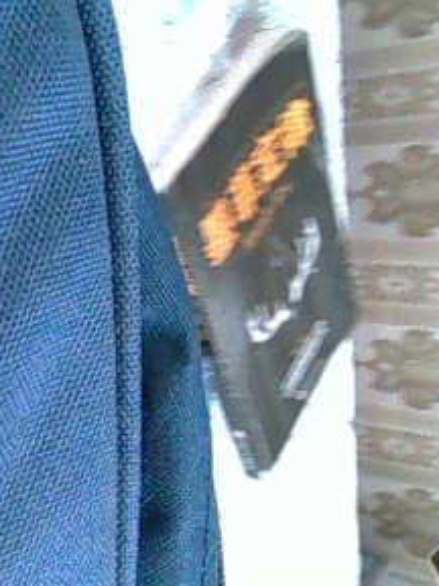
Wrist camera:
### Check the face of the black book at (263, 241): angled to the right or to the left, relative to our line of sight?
Right.

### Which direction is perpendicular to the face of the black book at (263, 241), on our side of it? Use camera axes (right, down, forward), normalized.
x=0.87, y=0.10, z=-0.48

